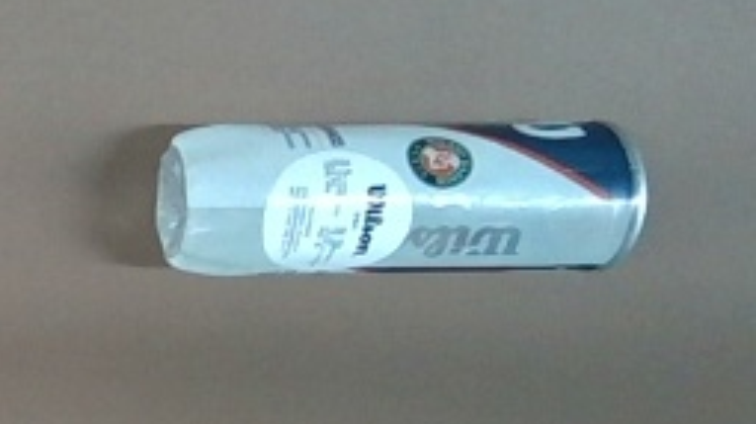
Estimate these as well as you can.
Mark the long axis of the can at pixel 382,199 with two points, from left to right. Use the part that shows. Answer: 158,205 and 645,193
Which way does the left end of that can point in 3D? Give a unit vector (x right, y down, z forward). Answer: x=-0.92, y=0.01, z=-0.40
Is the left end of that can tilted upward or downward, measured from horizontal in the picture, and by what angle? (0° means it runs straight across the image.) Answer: Downward by 2°.
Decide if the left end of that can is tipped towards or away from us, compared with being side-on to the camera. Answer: Towards us.
